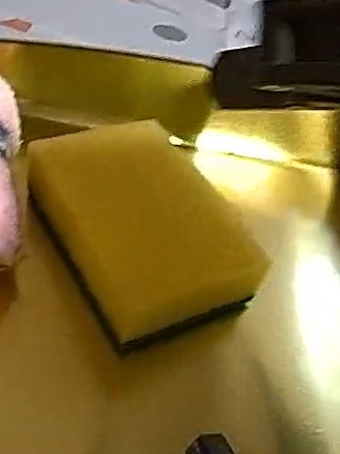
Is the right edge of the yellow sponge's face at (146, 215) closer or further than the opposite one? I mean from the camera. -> further
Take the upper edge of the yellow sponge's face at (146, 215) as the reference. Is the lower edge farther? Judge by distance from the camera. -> no
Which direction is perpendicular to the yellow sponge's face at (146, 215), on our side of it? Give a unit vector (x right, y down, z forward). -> x=0.23, y=-0.64, z=-0.73
